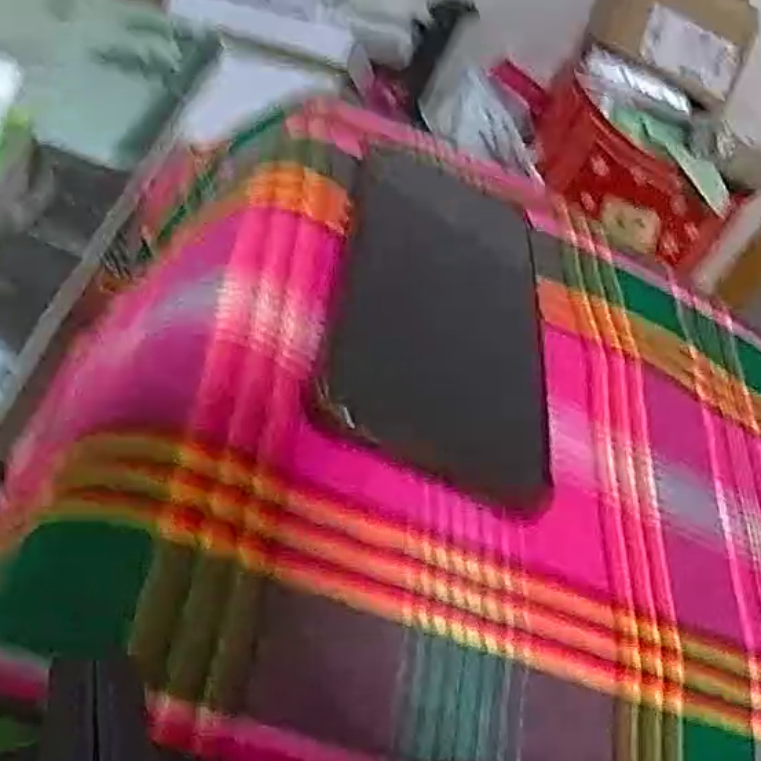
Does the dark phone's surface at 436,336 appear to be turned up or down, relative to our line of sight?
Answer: Up
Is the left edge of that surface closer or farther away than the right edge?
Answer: Closer
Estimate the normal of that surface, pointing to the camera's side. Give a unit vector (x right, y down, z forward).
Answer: x=0.44, y=-0.63, z=-0.64
